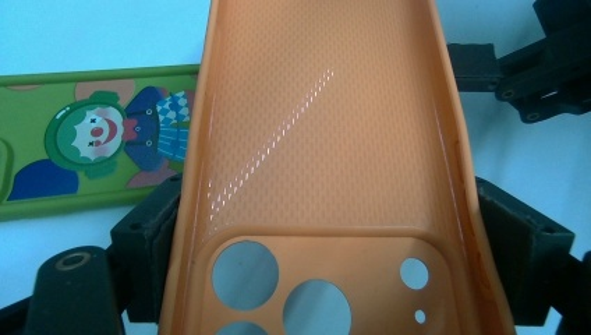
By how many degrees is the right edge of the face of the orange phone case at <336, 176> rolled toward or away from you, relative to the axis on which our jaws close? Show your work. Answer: Normal (right, down, forward): (0.04, -0.38, -0.93)
Line between the fingertips: (1.00, 0.00, 0.00)
Result: Away by 2 deg.
